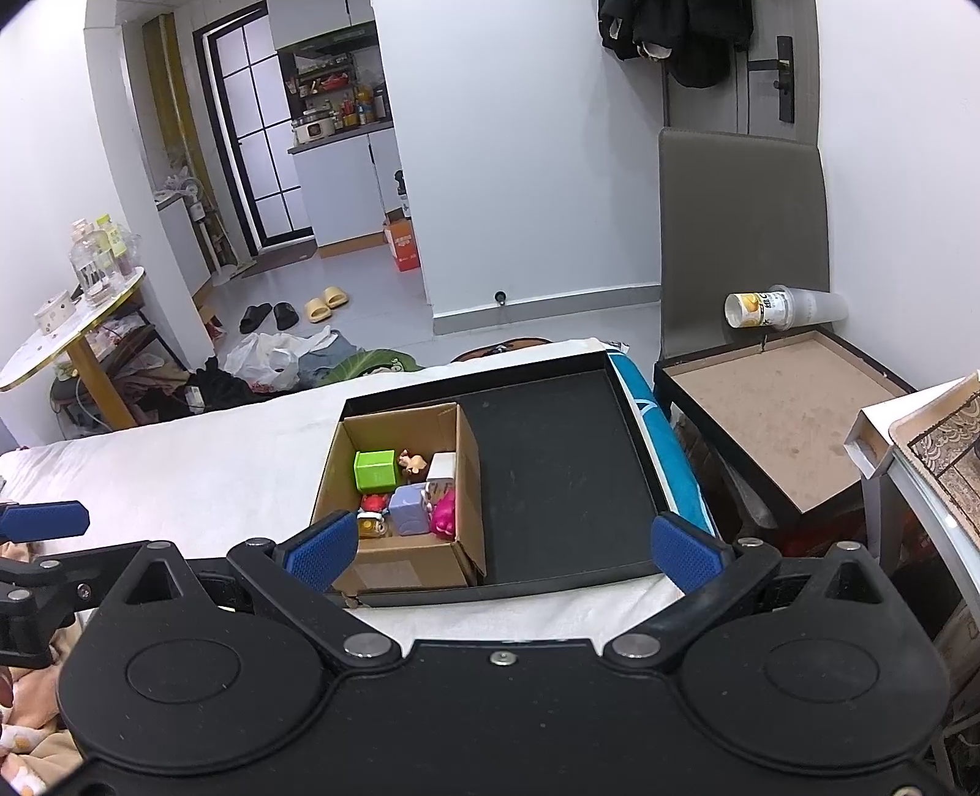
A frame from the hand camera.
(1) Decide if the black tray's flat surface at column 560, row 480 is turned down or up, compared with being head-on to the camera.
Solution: up
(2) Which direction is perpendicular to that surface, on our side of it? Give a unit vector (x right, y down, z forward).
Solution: x=-0.16, y=-0.75, z=-0.64
